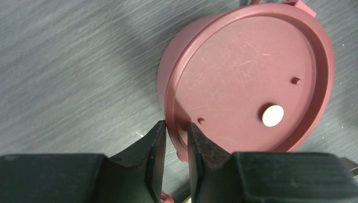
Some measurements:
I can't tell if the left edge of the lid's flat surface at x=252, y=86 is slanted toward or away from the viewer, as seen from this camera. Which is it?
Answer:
Toward
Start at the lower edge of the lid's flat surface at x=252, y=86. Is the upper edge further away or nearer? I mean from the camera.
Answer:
Nearer
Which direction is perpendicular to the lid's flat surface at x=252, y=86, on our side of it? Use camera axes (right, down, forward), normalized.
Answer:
(0.20, 0.38, -0.90)
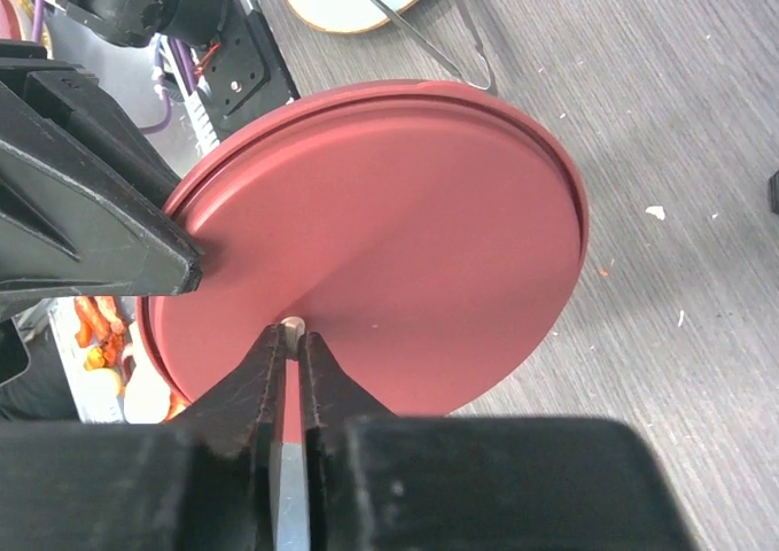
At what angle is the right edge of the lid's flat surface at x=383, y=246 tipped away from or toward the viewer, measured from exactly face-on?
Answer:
17° away
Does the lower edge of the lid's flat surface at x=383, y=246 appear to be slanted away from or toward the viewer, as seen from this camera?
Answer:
Away
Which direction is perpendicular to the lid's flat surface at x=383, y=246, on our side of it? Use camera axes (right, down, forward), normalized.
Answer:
(0.26, 0.58, -0.77)
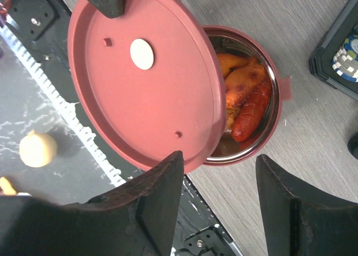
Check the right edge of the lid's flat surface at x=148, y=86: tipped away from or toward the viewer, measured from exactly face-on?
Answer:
Toward
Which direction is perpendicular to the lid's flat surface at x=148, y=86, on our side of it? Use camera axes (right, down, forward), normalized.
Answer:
(-0.59, 0.40, -0.70)
